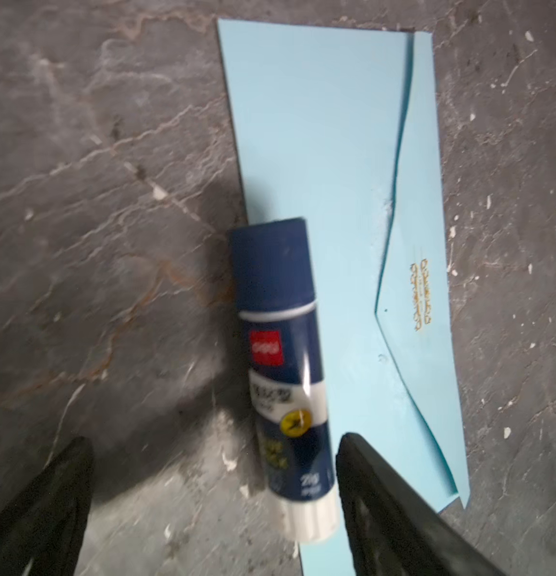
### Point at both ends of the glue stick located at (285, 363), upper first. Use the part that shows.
(268, 222) and (305, 542)

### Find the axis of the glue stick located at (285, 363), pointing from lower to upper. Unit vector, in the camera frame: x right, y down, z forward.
[-0.11, -0.97, -0.19]

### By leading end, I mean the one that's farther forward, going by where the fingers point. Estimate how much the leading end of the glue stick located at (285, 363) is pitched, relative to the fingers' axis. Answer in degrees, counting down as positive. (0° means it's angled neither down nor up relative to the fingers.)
-71

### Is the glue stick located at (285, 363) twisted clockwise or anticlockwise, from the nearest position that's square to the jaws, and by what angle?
Anticlockwise by 9 degrees

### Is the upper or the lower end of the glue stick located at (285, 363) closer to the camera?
Upper

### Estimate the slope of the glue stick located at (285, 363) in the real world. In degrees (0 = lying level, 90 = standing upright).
1 degree

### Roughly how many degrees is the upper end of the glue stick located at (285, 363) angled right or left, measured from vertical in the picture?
Left by 7 degrees

